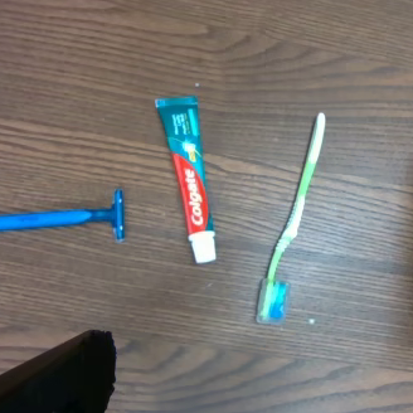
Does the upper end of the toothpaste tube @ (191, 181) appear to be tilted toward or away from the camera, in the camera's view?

Away from the camera.

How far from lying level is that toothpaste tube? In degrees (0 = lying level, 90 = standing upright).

5°.

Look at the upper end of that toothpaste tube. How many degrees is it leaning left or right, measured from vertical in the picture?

Left by 10°.

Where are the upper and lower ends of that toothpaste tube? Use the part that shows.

(177, 97) and (205, 262)

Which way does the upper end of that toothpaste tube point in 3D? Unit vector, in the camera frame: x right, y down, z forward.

x=-0.17, y=-0.95, z=0.28

